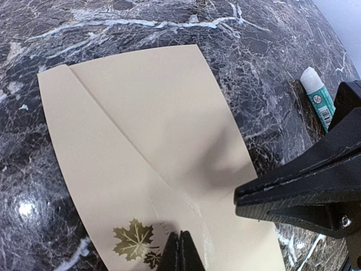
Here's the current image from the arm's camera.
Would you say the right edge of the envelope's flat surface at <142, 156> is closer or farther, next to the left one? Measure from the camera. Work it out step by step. Normal (right, down, forward): (0.36, -0.23, -0.90)
Result: farther
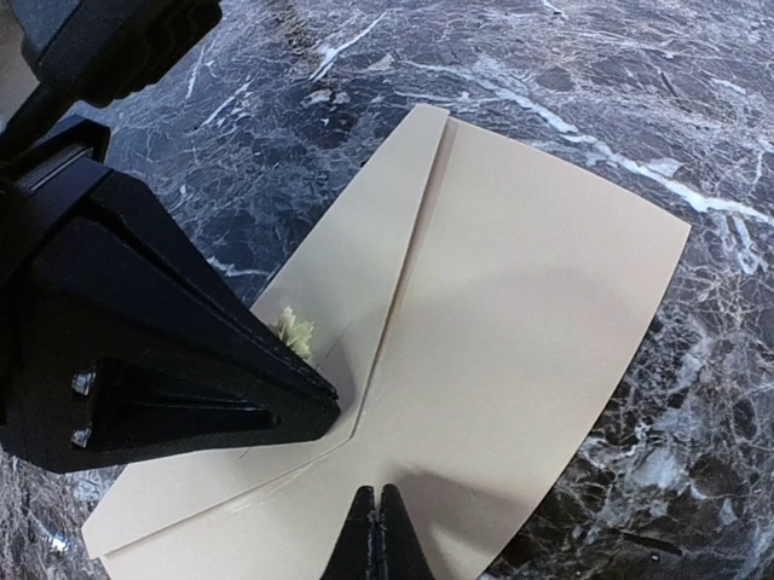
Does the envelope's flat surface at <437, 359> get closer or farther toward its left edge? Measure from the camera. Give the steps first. Normal (right, down, forward): (-0.29, -0.43, -0.85)
Result: farther
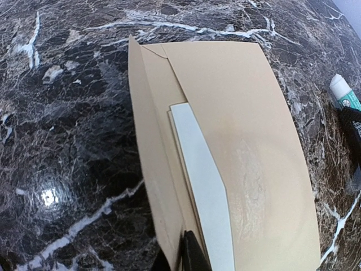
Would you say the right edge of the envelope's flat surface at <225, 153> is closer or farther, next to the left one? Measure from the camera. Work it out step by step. Normal (right, down, forward): (0.23, -0.26, -0.94)
Result: farther
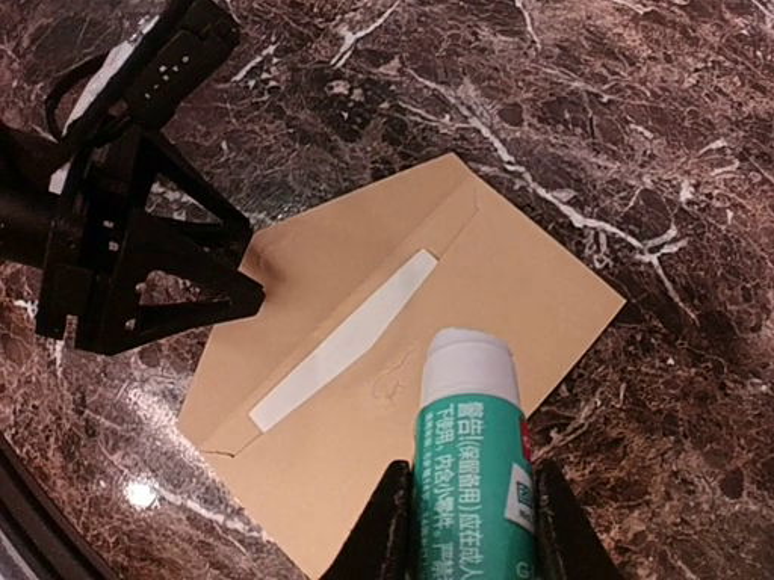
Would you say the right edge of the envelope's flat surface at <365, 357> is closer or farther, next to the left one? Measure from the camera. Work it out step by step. Normal (right, down, forward): (-0.15, -0.23, -0.96)
Result: closer
